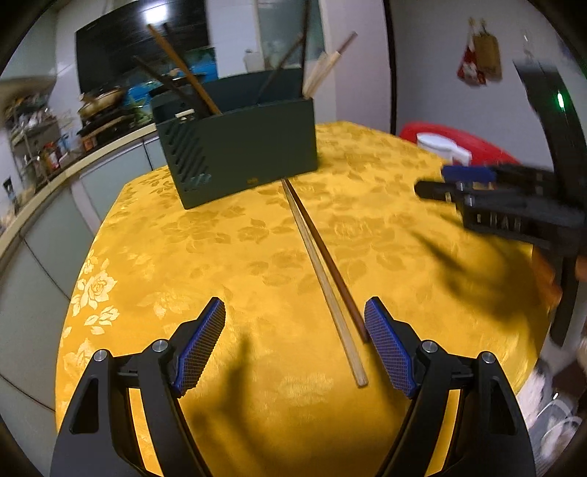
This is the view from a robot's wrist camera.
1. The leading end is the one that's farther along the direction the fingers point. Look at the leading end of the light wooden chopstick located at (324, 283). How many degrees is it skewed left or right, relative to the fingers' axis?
Left by 13 degrees
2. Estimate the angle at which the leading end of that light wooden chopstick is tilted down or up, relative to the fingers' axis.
Up by 25 degrees
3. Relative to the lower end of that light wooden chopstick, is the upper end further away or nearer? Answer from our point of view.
Further away
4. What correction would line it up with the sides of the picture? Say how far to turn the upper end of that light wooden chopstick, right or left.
Turn it right by 22 degrees
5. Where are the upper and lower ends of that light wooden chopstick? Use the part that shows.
(282, 179) and (364, 386)
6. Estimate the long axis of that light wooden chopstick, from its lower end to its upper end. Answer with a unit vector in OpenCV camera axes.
x=-0.21, y=-0.62, z=0.76
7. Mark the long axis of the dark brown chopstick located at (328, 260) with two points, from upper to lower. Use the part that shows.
(285, 178) and (368, 341)
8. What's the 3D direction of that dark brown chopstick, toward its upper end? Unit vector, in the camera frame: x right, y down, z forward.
x=-0.24, y=-0.61, z=0.76
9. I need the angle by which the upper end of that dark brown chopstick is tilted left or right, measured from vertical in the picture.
Left by 27 degrees
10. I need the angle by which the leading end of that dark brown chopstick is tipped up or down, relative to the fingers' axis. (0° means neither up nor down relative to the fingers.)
Up by 24 degrees
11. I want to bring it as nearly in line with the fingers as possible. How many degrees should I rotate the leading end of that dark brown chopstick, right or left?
Turn it right by 14 degrees
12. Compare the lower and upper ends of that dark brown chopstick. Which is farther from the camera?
Upper
